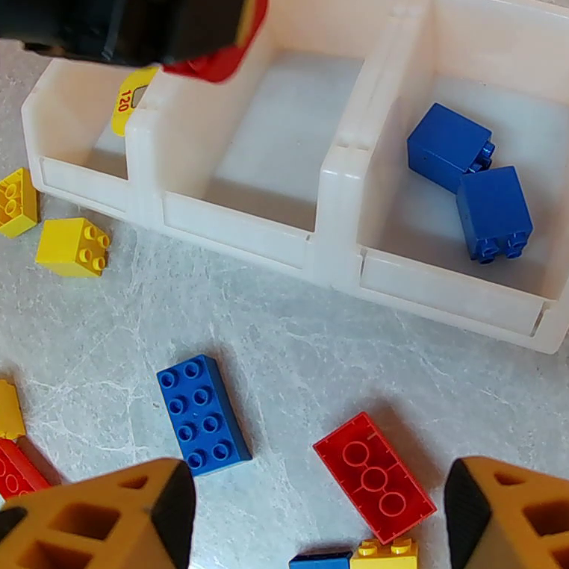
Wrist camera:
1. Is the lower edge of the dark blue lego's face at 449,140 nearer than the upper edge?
yes
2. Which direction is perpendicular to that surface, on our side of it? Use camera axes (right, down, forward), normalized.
x=-0.26, y=-0.24, z=-0.94
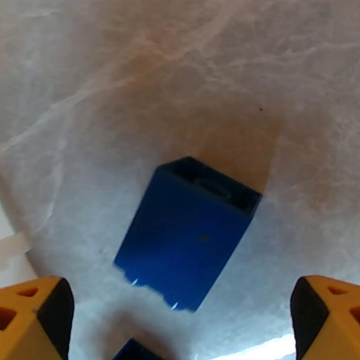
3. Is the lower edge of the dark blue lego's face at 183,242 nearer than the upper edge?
no
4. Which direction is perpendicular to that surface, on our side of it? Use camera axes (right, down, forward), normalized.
x=-0.27, y=0.21, z=-0.94
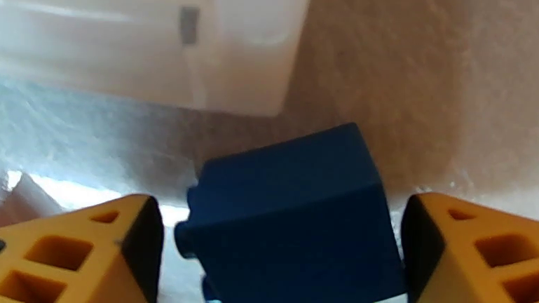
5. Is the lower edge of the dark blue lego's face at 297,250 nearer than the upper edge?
no
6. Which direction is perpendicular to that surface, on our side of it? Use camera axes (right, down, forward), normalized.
x=-0.02, y=0.36, z=-0.93
